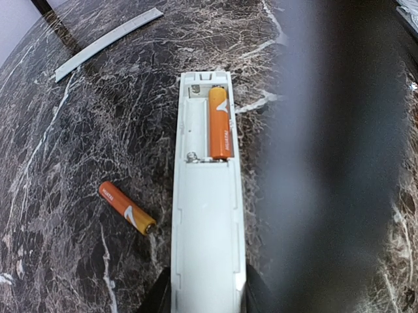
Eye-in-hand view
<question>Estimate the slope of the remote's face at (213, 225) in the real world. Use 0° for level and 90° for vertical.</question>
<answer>10 degrees</answer>
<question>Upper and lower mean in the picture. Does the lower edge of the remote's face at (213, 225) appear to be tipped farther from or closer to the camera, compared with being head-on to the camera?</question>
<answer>closer</answer>
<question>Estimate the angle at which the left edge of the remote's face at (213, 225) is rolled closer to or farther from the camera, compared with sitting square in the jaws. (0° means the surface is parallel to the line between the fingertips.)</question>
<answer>2 degrees farther</answer>
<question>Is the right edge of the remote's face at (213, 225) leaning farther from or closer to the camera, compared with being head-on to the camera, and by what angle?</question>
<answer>0 degrees</answer>
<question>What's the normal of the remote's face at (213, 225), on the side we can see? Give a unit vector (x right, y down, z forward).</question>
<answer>[-0.03, -0.45, -0.89]</answer>
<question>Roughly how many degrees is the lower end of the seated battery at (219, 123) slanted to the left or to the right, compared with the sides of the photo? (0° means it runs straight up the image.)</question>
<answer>3 degrees right</answer>
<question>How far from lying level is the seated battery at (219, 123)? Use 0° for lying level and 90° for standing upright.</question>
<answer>2 degrees</answer>
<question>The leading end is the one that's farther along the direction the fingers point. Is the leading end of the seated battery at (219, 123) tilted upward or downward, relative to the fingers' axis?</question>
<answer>up</answer>
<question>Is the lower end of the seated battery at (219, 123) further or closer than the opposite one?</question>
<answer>closer</answer>
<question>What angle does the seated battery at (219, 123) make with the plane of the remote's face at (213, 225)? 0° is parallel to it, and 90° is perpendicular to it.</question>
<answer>1 degree</answer>
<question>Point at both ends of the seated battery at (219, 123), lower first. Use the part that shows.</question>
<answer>(221, 159) and (216, 86)</answer>
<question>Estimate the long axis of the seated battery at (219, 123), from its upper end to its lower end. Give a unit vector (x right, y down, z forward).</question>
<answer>[0.02, 0.88, -0.47]</answer>
